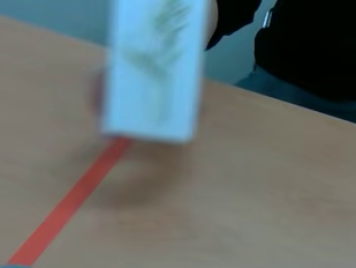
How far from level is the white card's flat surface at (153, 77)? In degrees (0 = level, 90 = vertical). 57 deg.
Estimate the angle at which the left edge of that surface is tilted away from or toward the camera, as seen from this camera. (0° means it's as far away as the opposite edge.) Toward the camera by 4 deg.
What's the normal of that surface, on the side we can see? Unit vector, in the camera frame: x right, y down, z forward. [0.12, 0.04, -0.99]
